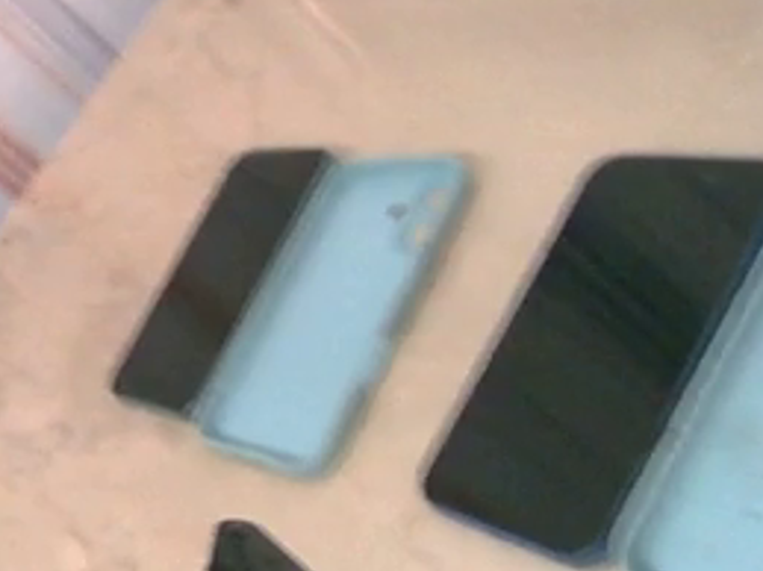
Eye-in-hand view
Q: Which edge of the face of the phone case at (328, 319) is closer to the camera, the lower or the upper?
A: the lower edge
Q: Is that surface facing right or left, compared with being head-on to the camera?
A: left
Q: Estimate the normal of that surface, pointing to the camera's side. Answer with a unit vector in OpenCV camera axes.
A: [-0.53, -0.55, -0.65]
